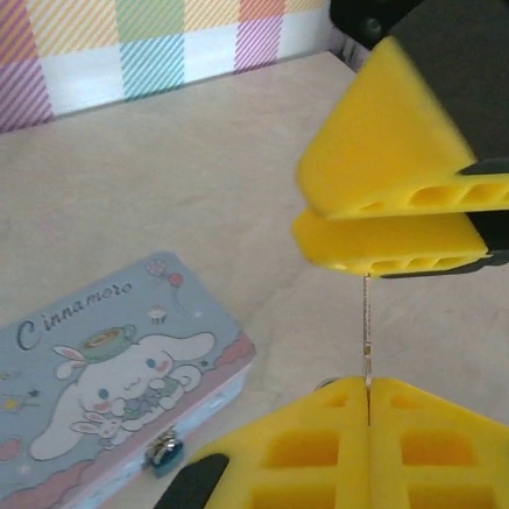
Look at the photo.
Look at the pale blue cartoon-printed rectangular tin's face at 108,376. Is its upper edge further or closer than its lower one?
further
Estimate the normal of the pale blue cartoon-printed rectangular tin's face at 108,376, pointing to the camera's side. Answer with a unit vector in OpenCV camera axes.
[0.13, -0.58, -0.80]
